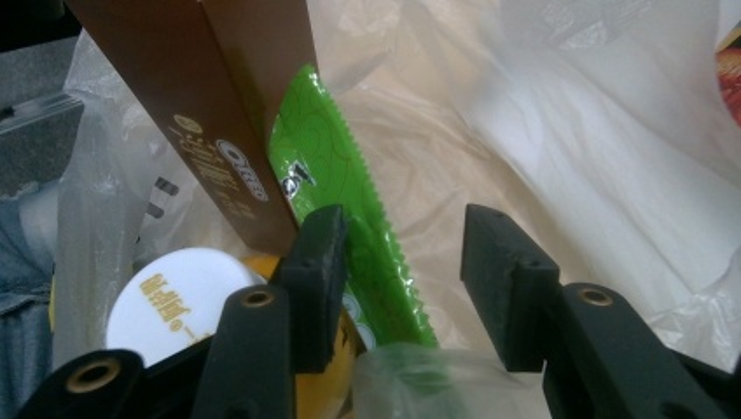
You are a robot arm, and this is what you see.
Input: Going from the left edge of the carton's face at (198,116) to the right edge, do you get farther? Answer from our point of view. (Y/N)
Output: N
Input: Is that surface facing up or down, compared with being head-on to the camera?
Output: Down.
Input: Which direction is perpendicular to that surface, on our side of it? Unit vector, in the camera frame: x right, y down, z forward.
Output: x=-0.36, y=0.81, z=-0.46
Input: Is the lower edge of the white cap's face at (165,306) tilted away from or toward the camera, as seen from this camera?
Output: Toward the camera.
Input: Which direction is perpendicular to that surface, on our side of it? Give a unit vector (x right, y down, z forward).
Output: x=-0.02, y=-0.48, z=-0.88
